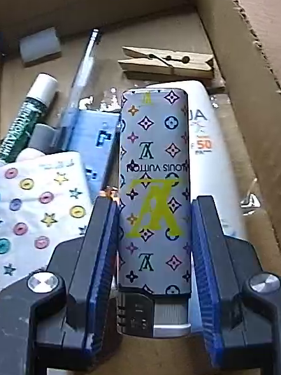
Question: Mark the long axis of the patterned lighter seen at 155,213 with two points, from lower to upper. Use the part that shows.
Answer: 153,337 and 156,88

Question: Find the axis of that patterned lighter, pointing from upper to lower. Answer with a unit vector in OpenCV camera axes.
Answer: (-0.03, 0.98, -0.18)

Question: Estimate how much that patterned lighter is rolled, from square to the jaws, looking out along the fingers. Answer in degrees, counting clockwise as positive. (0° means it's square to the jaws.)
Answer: 1

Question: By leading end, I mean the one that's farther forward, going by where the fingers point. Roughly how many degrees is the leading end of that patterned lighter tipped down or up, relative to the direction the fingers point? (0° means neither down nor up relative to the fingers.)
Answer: up by 53 deg

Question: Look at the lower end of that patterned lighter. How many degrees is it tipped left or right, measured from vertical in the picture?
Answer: left by 1 deg

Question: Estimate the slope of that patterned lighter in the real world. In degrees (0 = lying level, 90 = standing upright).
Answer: 9 deg

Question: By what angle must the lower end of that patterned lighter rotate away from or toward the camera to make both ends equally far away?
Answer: turn it away from the camera by 7 deg

